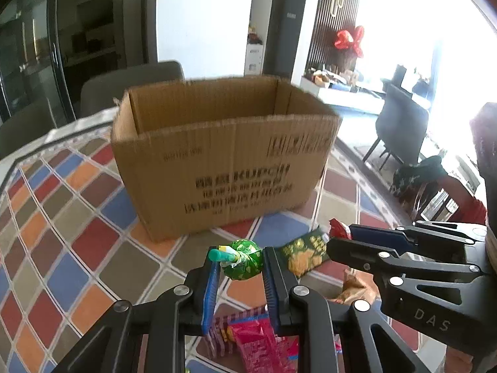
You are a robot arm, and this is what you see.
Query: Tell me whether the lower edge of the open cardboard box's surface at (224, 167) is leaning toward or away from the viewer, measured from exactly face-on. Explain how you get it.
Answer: Normal (right, down, forward): x=0.36, y=0.70, z=-0.62
Result: away from the viewer
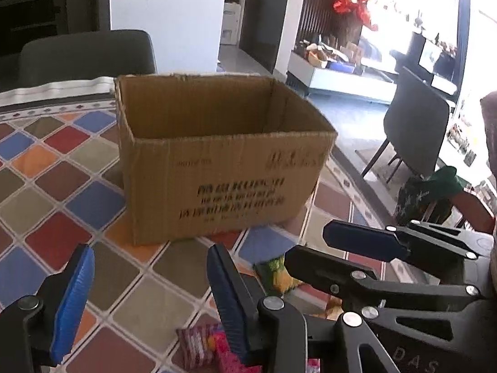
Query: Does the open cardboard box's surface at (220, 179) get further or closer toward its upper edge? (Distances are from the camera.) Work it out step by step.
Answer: Normal (right, down, forward): x=0.39, y=0.70, z=-0.60
Result: closer
